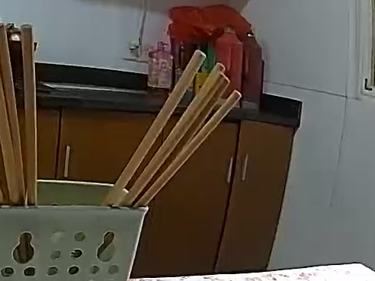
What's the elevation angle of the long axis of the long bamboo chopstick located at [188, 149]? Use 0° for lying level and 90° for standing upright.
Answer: 57 degrees
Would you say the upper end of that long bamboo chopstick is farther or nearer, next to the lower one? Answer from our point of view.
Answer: nearer
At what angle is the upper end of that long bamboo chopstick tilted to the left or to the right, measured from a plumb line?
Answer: 33 degrees right
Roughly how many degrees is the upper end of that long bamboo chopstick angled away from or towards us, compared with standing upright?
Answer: 6 degrees towards
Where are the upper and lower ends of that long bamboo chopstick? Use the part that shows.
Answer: [237, 90] and [136, 207]
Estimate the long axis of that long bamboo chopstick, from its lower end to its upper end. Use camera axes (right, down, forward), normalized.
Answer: (0.66, -0.73, -0.18)
